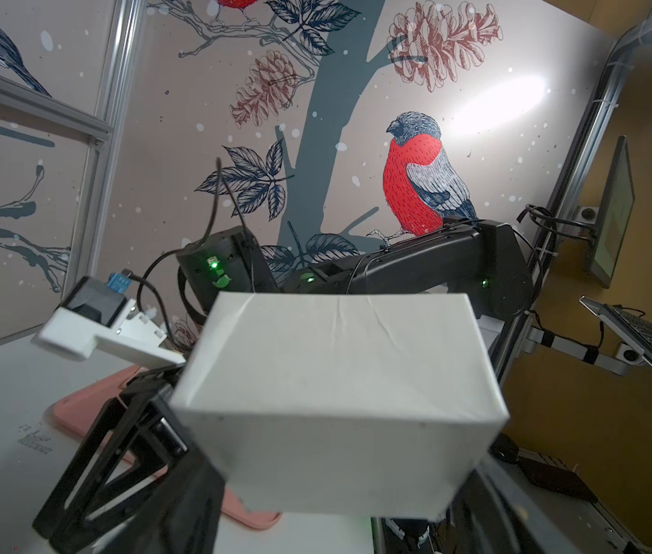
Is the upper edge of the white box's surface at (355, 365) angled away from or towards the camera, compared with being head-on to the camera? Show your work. Normal (right, down, forward): [-0.07, -0.71, -0.70]
Result: away from the camera
